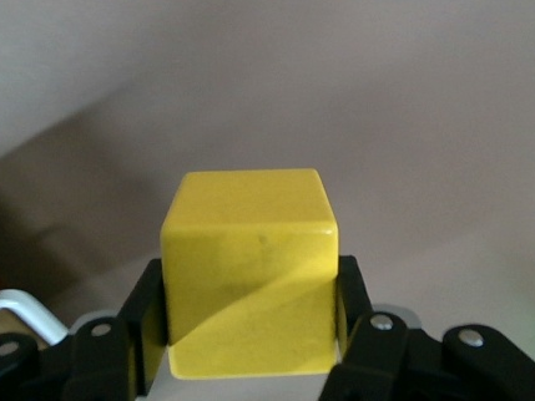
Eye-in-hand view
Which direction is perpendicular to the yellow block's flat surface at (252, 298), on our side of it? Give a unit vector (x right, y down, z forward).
x=-0.01, y=0.33, z=-0.94
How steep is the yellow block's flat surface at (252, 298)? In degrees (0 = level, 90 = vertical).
15°.
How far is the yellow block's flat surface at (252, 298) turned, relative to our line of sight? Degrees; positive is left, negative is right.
2
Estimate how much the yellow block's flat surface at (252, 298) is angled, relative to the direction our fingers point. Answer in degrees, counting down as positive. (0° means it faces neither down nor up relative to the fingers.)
1
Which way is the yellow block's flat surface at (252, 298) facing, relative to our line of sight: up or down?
Down.
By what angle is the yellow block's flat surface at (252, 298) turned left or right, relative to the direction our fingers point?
Right by 1°.
